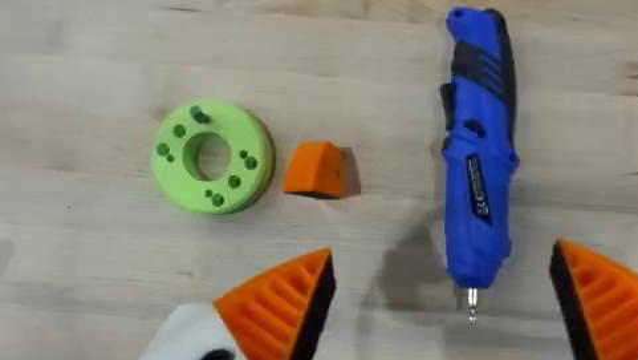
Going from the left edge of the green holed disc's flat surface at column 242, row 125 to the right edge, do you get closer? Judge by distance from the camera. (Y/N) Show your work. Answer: Normal (right, down, forward): [-0.26, -0.09, -0.96]
Result: Y
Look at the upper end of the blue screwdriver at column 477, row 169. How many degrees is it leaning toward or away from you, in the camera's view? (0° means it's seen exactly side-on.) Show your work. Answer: Ends: upper column 484, row 6; lower column 472, row 319
Axis, lower to upper (right, down, forward): [0.06, -0.99, 0.13]
Result: 11° away
